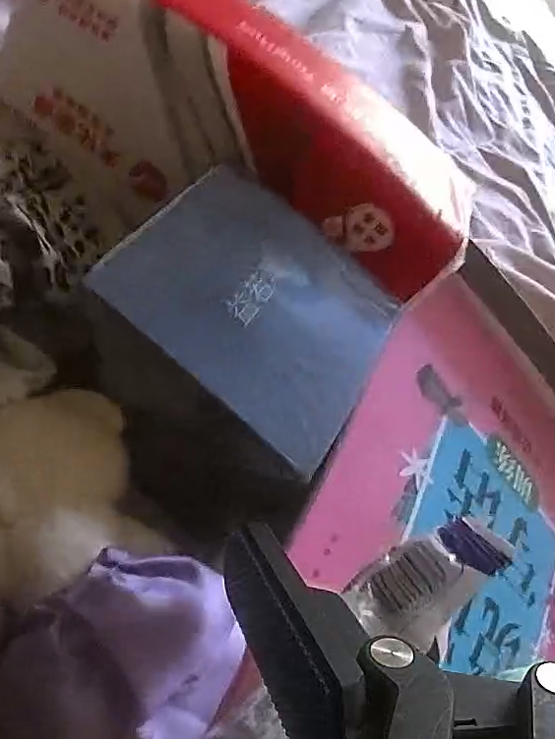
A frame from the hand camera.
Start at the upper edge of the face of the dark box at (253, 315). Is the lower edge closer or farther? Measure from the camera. Closer
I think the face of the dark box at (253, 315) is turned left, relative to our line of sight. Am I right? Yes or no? No
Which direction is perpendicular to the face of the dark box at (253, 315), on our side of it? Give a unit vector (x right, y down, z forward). (0.48, -0.42, -0.77)
